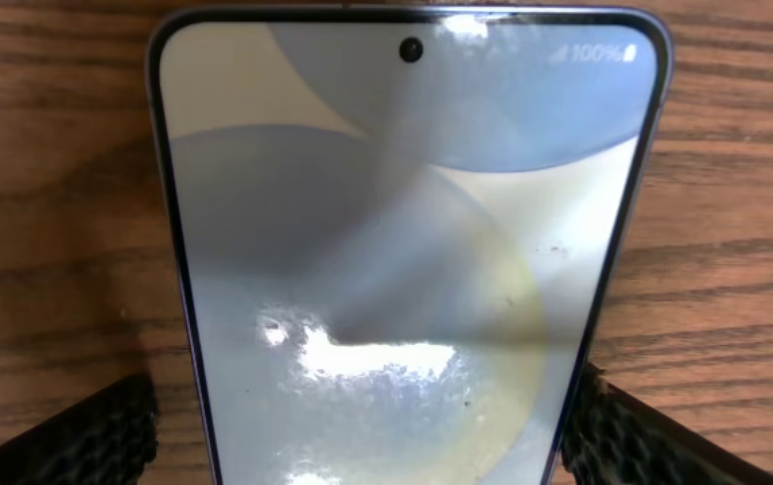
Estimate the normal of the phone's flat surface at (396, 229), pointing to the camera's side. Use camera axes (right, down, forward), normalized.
x=0.10, y=0.39, z=-0.92
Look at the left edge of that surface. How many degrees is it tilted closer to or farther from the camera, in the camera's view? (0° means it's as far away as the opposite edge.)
7 degrees closer to the camera
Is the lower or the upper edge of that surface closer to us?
the upper edge
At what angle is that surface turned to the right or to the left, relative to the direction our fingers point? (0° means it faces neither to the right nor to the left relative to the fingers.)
1 degree to the right
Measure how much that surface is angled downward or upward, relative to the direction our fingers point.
3 degrees upward
